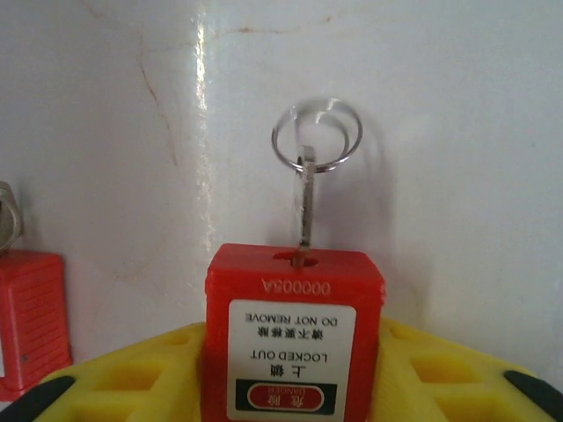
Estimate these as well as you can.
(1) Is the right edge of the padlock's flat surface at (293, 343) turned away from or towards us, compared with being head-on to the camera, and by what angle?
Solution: 0 deg
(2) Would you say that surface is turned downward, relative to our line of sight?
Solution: yes
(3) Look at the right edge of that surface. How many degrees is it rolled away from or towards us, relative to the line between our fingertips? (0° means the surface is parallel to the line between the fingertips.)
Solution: 1 deg towards
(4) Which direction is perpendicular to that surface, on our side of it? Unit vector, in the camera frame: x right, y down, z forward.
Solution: (-0.03, 0.18, -0.98)
